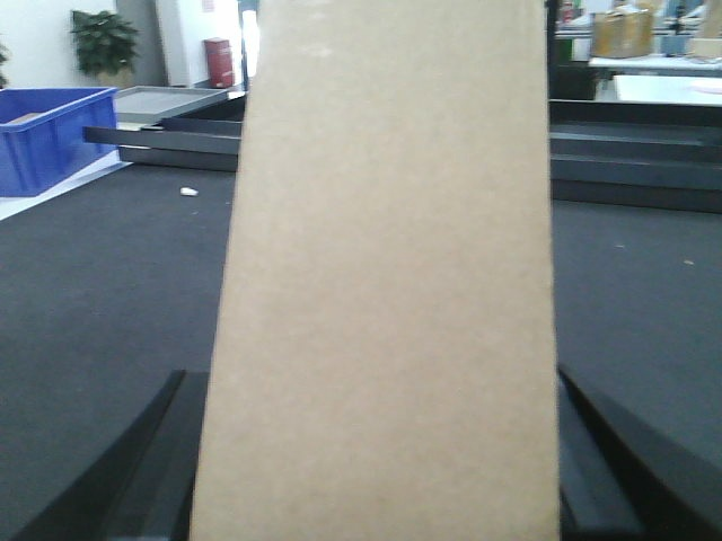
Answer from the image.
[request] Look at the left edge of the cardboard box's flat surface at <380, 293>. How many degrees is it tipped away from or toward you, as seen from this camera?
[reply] 1° away.
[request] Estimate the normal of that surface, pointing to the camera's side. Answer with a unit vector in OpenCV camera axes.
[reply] x=-0.06, y=-0.15, z=-0.99
